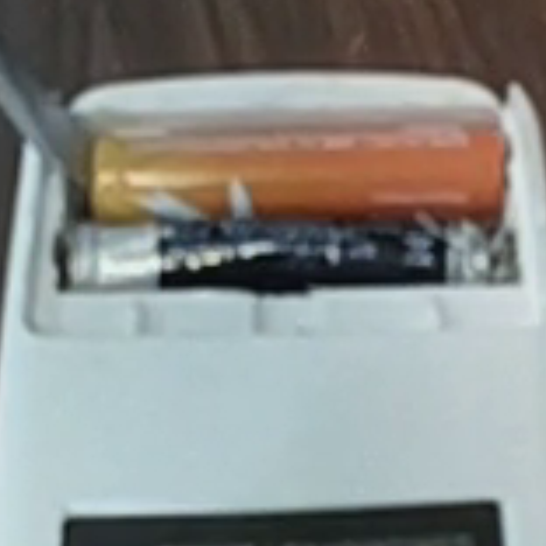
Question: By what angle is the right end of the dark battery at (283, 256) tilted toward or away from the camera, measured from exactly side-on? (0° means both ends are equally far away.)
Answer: Toward the camera by 2 degrees.

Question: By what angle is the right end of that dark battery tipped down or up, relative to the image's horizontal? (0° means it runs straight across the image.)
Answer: 0 degrees.

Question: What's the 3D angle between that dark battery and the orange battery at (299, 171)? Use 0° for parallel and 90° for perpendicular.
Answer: 2 degrees.

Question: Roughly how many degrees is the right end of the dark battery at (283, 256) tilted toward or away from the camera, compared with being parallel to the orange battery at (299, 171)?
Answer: Toward the camera by 2 degrees.

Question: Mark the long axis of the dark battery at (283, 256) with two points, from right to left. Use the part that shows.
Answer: (505, 255) and (61, 256)

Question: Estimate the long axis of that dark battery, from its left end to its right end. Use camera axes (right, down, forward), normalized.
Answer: (1.00, 0.00, -0.05)

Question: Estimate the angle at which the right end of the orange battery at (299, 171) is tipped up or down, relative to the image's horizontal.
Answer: Up by 1 degree.

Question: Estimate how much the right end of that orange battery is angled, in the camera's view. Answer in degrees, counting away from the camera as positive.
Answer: 0

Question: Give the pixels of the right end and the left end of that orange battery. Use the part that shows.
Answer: (506, 170) and (92, 174)

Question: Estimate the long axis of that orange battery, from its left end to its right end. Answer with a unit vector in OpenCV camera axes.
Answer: (1.00, -0.01, -0.02)

